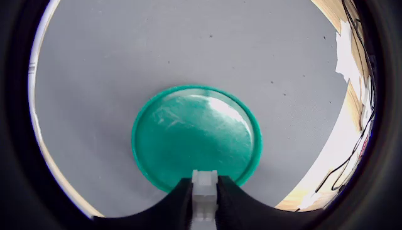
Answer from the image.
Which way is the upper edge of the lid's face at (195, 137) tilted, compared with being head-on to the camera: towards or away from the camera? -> Towards.
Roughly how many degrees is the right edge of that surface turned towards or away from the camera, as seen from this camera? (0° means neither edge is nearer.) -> 2° towards.
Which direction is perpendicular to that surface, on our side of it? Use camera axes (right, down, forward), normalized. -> (0.00, 0.19, -0.98)
